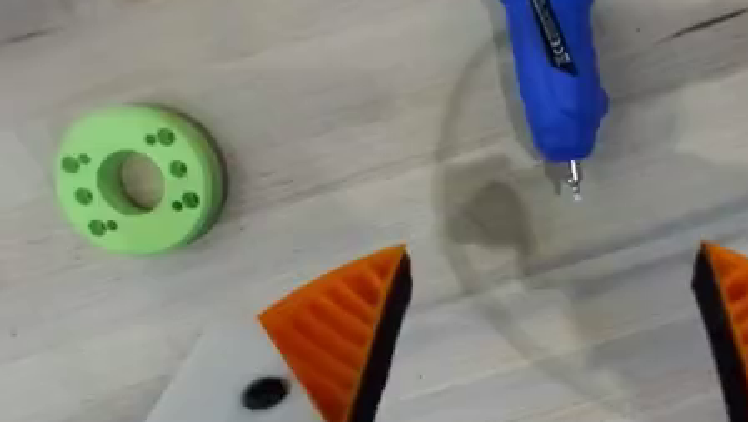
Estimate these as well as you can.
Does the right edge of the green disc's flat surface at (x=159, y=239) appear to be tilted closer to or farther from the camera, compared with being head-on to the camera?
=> Closer
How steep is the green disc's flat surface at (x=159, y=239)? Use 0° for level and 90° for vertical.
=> 0 degrees
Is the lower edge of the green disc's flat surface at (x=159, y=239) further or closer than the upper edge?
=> Further
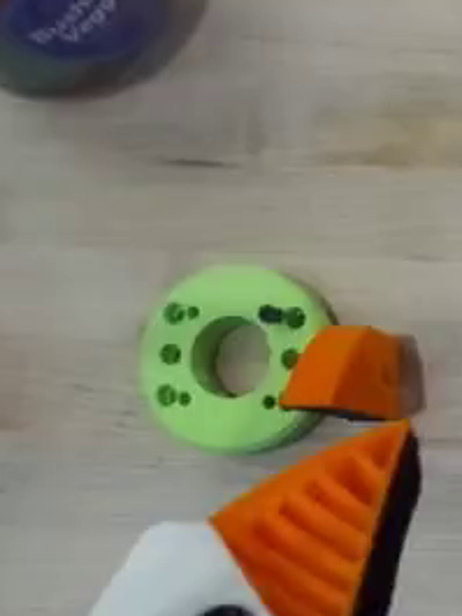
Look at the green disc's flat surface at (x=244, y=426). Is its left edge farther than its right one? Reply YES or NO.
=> YES
